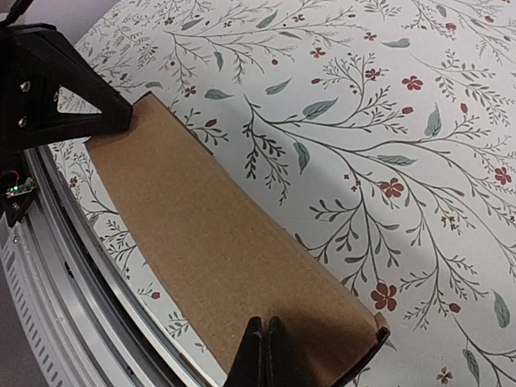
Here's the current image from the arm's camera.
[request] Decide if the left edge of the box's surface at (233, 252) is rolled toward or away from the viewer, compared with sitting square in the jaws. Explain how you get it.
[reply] Normal (right, down, forward): (-0.25, -0.39, -0.89)
Line between the fingertips: (1.00, -0.02, -0.02)
Result: away
